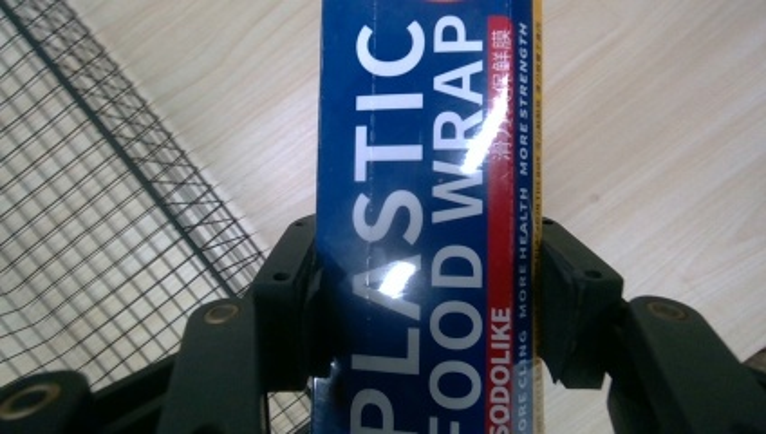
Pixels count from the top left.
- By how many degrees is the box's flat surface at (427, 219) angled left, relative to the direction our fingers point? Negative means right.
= 9
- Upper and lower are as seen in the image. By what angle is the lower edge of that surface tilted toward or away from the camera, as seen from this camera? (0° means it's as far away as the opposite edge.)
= 1° toward
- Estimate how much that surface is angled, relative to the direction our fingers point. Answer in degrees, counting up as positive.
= 19
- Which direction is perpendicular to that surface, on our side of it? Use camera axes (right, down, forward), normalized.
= [-0.15, -0.03, -0.99]
